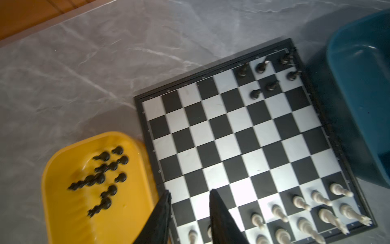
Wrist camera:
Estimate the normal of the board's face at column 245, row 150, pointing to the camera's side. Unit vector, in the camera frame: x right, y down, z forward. x=-0.05, y=-0.12, z=-0.99
